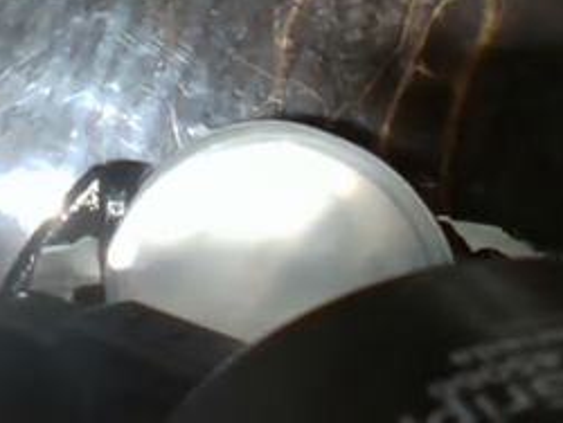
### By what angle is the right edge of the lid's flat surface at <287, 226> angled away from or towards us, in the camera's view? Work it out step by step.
Normal (right, down, forward): (-0.01, 0.02, -1.00)
Result: 0°

